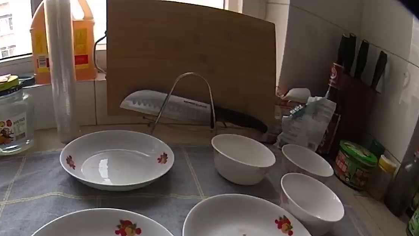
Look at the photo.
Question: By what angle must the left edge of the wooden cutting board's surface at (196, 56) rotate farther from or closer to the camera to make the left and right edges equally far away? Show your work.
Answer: Normal (right, down, forward): x=0.33, y=0.04, z=-0.94
Result: Turn it farther from the camera by 18 deg.

